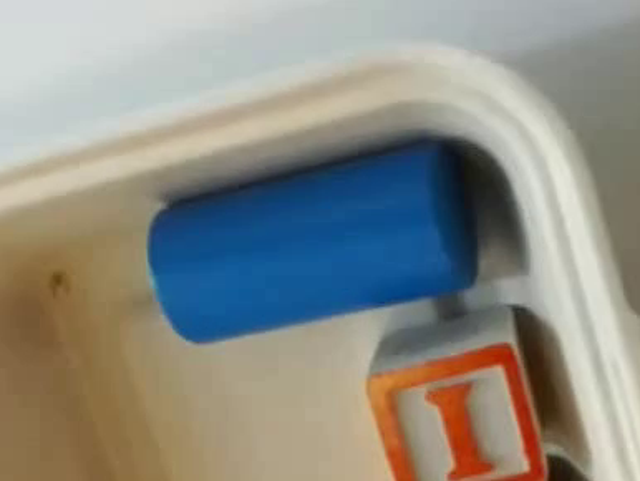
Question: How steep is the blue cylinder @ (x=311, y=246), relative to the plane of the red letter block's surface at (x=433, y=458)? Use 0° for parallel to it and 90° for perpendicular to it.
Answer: 4°

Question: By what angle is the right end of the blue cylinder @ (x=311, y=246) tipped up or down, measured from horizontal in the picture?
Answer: up by 12°

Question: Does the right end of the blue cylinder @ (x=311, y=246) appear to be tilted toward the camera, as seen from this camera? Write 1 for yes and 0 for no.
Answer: 1

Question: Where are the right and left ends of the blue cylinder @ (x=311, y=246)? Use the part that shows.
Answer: (x=469, y=211) and (x=152, y=281)

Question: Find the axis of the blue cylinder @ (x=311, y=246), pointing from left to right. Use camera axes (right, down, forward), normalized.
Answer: (0.93, -0.21, -0.32)

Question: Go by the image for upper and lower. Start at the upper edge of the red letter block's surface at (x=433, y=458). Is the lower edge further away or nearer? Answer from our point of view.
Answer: further away

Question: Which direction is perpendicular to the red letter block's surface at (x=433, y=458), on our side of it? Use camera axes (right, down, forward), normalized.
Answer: (-0.19, 0.25, -0.95)

